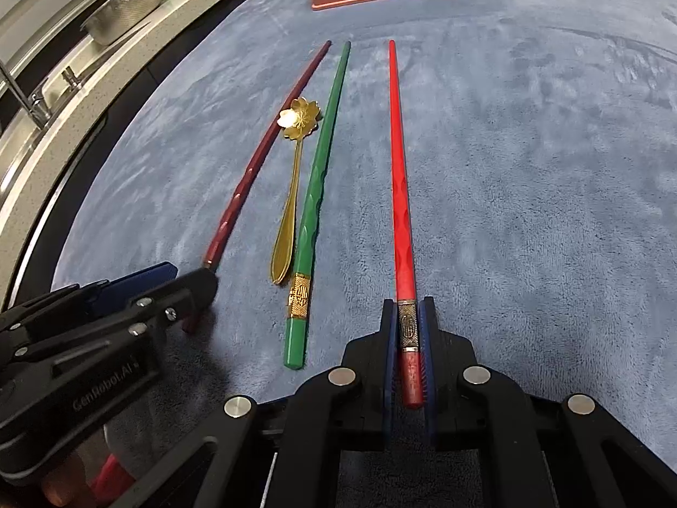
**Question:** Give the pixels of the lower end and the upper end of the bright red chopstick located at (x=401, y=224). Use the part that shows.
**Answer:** (x=413, y=408) and (x=391, y=40)

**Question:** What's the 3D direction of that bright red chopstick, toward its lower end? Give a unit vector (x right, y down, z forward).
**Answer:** (-0.05, 0.88, -0.47)

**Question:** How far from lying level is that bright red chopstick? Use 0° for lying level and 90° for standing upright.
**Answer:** 1°

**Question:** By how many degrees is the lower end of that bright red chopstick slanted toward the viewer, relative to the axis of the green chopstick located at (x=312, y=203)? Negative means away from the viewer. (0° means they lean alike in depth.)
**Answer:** 1

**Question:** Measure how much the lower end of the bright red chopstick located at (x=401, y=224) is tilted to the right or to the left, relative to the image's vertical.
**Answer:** Right by 3°

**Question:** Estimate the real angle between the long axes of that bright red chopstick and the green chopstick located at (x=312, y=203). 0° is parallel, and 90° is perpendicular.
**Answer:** 2°

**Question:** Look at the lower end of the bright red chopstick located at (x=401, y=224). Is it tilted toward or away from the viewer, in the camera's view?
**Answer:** Toward

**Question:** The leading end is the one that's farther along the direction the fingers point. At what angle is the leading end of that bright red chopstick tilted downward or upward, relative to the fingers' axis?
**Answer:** Up by 42°

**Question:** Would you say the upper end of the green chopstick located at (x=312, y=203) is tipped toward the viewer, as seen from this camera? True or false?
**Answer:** False

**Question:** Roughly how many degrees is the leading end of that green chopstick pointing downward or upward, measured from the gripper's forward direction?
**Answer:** Up by 43°

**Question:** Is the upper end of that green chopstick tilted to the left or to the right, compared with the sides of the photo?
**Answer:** Right

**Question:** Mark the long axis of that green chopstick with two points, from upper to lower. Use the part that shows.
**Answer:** (x=348, y=41) and (x=293, y=369)

